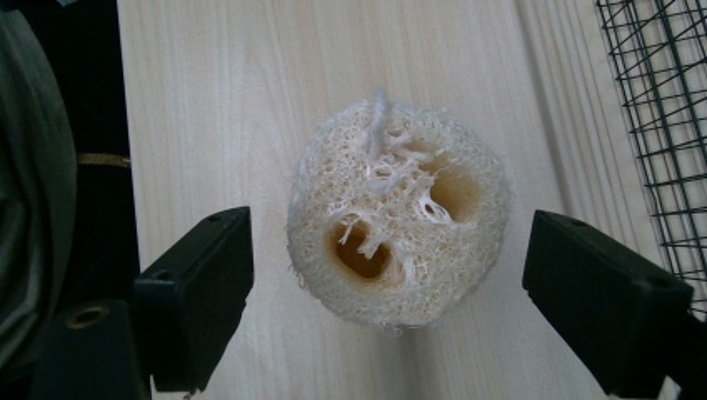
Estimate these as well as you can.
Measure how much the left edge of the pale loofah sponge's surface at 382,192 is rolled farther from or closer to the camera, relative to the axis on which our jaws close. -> 0 degrees
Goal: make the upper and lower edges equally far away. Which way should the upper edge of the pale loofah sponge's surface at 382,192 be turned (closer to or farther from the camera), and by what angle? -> Turn it 3 degrees farther from the camera
